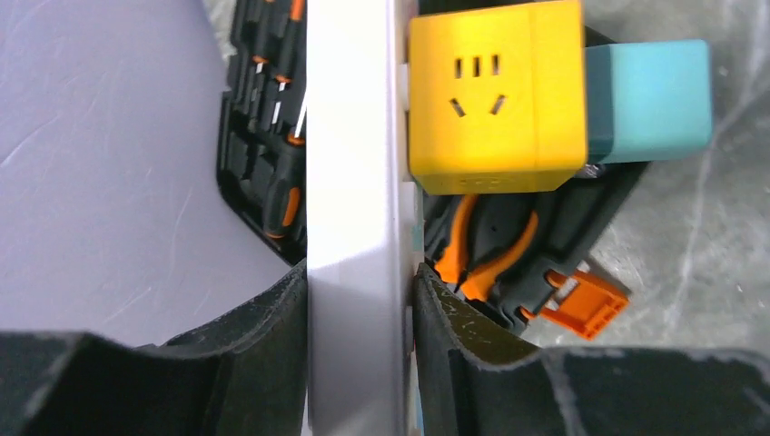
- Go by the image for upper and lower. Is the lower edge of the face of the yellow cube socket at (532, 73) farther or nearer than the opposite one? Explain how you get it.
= Normal (right, down, forward): [-0.22, -0.07, -0.97]
Result: nearer
